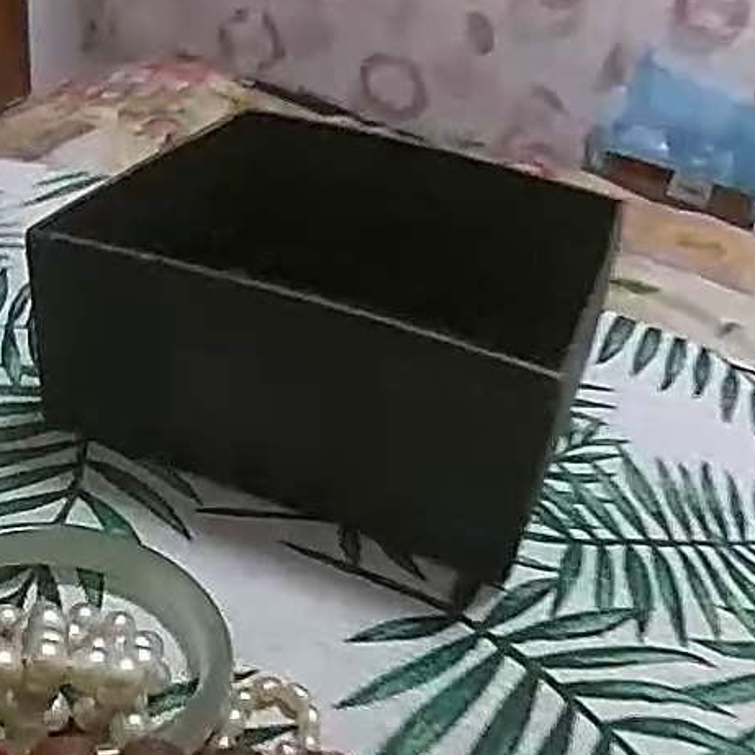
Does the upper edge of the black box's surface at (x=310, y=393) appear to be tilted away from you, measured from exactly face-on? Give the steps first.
Normal (right, down, forward): [-0.32, 0.46, -0.83]
Result: nope
